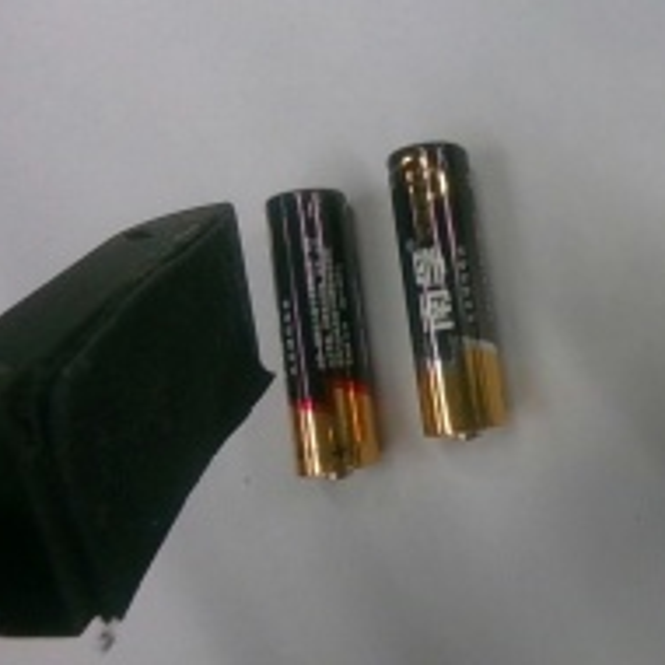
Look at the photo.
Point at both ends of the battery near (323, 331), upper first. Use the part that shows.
(304, 189) and (343, 476)
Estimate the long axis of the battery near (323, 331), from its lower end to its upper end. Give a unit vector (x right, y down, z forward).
(-0.15, -0.99, 0.04)
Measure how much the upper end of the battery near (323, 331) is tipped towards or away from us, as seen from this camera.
away from us by 3 deg
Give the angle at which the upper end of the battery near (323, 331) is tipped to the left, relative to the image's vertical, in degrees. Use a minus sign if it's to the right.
8
